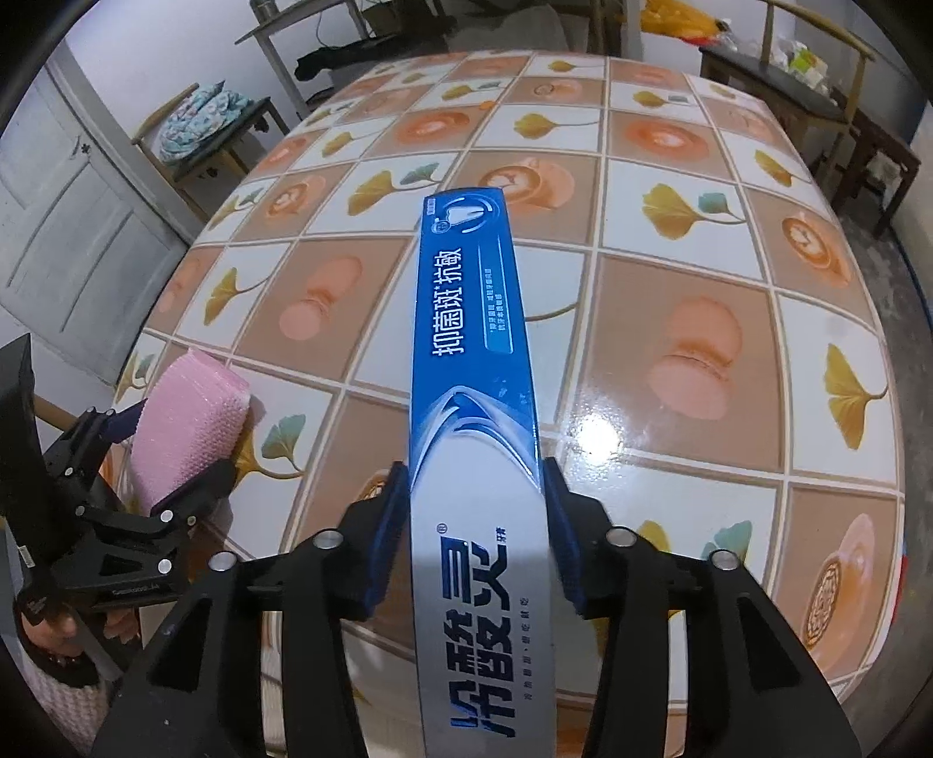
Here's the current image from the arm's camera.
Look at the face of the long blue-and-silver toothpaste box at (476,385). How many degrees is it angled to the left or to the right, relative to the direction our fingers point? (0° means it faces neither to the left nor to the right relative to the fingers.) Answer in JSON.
{"direction": "left", "degrees": 7}
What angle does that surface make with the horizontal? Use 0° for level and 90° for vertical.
6°
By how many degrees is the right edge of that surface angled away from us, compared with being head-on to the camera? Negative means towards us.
-6
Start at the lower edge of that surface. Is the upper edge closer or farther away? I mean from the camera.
Farther away
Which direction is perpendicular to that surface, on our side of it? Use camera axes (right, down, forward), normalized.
[-0.12, -0.39, -0.91]
